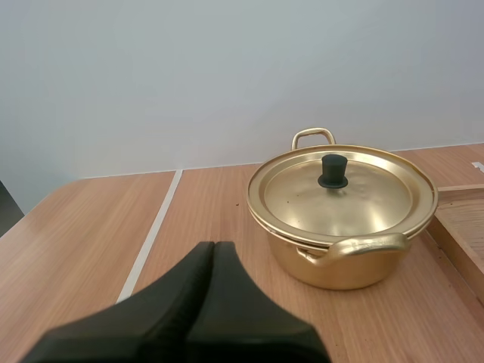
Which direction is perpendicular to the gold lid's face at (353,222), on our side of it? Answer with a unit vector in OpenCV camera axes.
(-0.14, -0.86, -0.50)
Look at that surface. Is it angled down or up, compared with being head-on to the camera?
up
